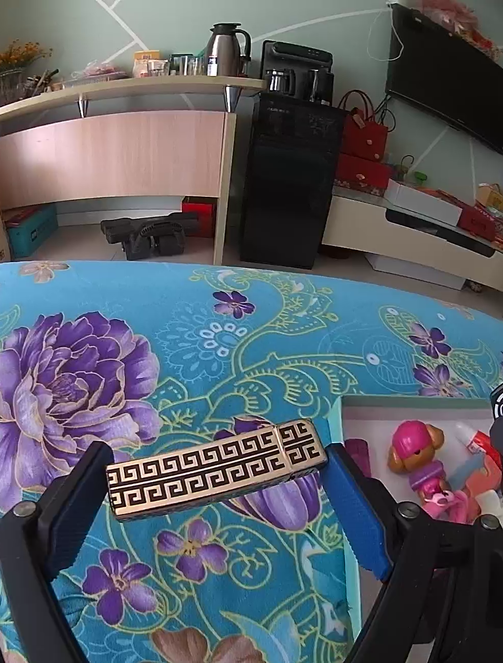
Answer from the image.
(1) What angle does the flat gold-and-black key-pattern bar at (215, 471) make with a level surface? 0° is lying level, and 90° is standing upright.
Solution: 7 deg
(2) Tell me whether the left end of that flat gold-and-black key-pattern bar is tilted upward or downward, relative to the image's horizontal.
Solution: down
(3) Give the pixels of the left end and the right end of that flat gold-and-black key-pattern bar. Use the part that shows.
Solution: (107, 498) and (320, 435)
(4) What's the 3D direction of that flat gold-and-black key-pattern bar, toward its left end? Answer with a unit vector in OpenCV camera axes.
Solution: (-0.93, 0.23, -0.29)
